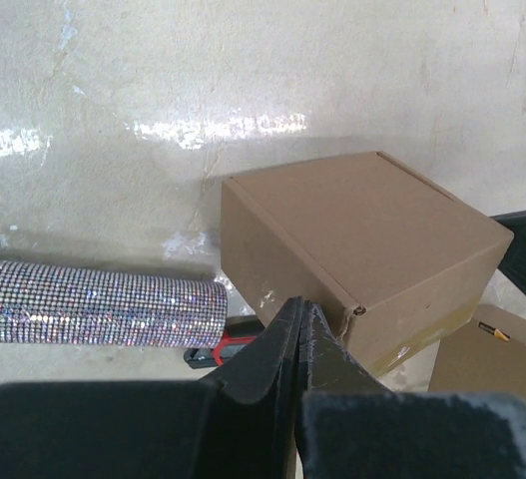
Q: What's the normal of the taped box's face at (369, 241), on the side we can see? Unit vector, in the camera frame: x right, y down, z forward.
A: (0.05, -0.81, -0.58)
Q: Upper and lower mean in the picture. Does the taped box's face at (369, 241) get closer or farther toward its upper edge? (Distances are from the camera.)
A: Farther.
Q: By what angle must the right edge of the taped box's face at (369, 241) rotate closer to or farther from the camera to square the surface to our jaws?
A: Turn it 7° closer to the camera.
